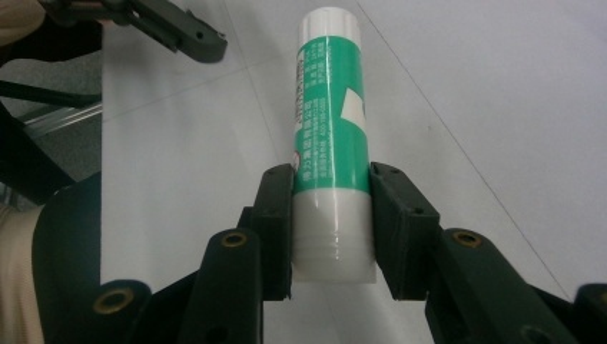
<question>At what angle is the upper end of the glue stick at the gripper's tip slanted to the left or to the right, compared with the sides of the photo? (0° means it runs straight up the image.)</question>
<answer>0°</answer>
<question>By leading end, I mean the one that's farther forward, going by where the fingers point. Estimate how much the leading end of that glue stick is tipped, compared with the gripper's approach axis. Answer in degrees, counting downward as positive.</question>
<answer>-49</answer>
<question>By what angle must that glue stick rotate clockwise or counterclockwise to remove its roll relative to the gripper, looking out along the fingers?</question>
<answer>turn it 3° CCW</answer>
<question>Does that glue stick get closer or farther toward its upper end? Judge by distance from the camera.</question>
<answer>farther</answer>
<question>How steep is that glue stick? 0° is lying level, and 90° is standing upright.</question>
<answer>3°</answer>
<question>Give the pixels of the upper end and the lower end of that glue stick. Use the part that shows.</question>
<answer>(331,7) and (330,281)</answer>
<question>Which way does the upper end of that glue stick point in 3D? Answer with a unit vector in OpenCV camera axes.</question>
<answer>x=0.04, y=-0.92, z=0.40</answer>
